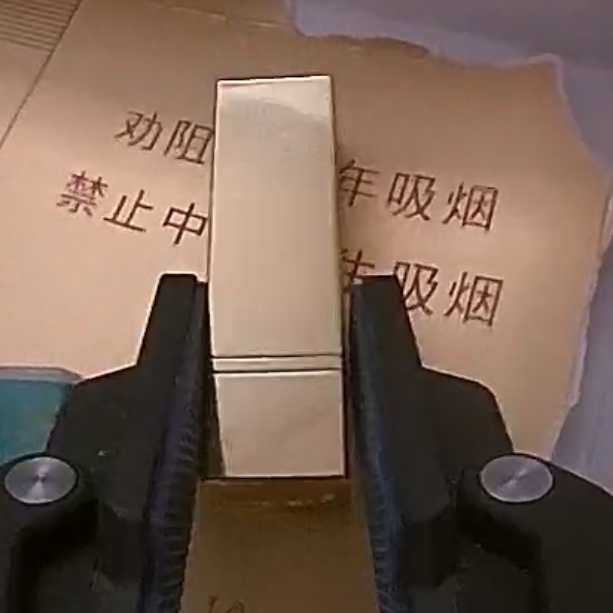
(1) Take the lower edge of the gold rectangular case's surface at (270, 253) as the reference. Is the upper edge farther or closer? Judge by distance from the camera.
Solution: farther
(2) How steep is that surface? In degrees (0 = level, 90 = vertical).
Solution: 9 deg
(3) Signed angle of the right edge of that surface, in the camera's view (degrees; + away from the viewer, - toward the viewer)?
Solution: -4
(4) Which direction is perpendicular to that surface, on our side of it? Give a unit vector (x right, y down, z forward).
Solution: [-0.03, -0.44, -0.90]
